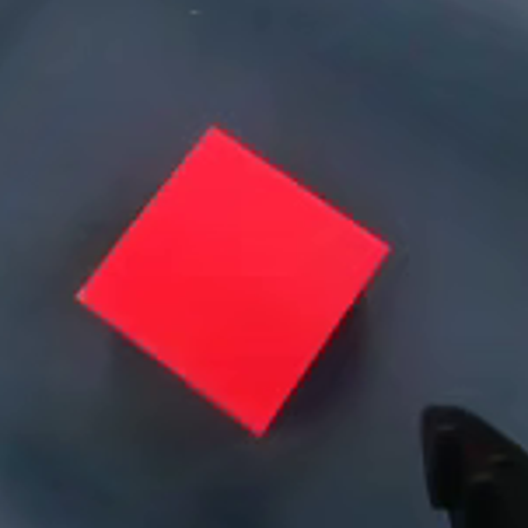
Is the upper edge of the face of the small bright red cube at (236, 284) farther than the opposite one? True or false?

true

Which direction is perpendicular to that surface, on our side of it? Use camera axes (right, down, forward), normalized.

(0.01, -0.19, -0.98)

